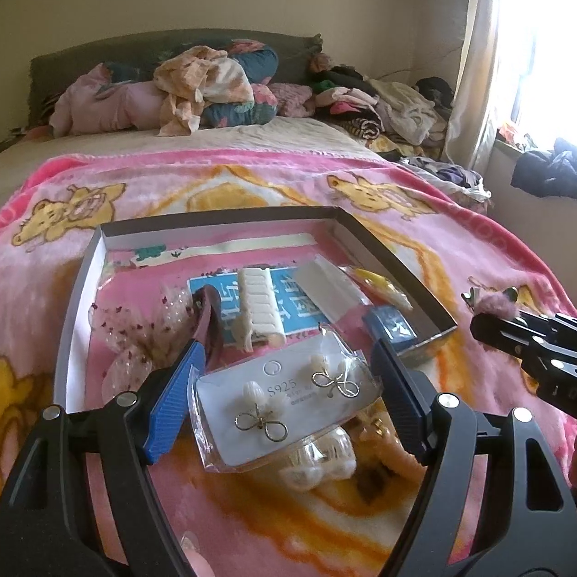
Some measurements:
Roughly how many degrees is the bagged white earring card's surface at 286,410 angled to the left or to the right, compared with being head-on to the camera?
4 degrees to the right
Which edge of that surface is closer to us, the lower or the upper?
the lower edge
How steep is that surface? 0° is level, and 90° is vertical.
8 degrees
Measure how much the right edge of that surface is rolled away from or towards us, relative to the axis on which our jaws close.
3 degrees away from us
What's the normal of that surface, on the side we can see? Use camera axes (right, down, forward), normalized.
(0.07, -0.66, -0.75)
